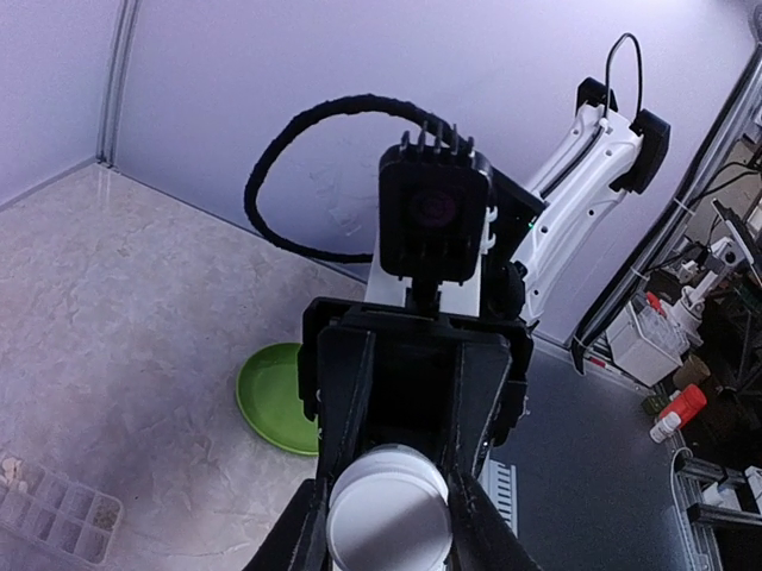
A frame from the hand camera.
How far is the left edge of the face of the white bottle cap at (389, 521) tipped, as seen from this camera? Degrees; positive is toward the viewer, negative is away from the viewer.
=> 4
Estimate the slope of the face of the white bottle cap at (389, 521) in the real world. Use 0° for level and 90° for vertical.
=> 38°
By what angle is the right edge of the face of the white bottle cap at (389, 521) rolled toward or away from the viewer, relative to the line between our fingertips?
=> 3° away
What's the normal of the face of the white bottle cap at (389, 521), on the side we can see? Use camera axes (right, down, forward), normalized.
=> [0.04, -0.35, -0.93]
